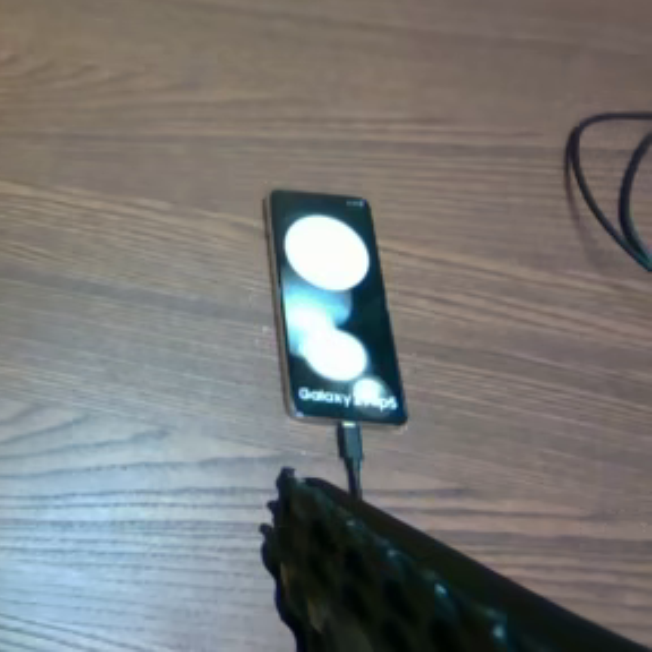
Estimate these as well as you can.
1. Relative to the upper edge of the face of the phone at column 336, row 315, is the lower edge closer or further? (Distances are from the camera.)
closer
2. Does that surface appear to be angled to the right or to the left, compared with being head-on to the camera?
right
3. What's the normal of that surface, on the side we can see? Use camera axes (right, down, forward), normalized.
(0.40, -0.39, -0.83)
